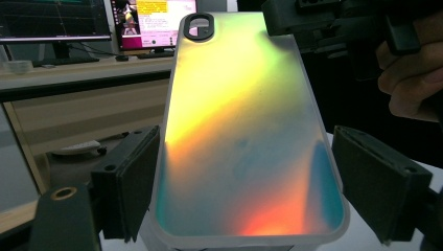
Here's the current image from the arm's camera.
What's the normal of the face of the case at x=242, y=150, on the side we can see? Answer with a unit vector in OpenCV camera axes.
[0.00, -0.50, -0.87]
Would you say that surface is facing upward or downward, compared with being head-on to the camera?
Upward
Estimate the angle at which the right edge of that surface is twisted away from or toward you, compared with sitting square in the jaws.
0°
